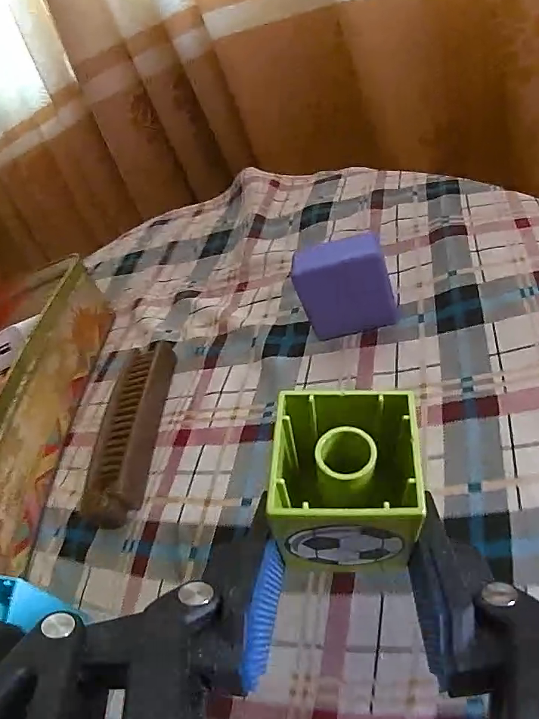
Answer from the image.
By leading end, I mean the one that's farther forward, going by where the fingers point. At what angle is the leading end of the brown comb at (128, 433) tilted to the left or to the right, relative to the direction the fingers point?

3 degrees left.

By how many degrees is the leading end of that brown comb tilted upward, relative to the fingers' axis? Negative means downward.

32

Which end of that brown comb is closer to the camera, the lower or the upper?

Lower.

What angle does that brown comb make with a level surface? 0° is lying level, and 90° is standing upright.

1 degree.

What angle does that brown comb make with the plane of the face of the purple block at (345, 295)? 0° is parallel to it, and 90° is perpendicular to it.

86 degrees.

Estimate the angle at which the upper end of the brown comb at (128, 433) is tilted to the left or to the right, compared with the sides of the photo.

16 degrees right.

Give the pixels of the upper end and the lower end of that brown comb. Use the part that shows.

(158, 337) and (103, 530)

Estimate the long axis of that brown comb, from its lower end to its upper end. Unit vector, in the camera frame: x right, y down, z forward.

x=0.06, y=-0.69, z=0.72

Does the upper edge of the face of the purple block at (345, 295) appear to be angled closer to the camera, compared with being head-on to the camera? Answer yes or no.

Yes.

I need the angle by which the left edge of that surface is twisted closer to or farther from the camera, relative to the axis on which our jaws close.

0 degrees.

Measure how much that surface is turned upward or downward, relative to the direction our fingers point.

29 degrees down.

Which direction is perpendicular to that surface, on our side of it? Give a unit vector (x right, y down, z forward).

x=-0.11, y=0.66, z=-0.74

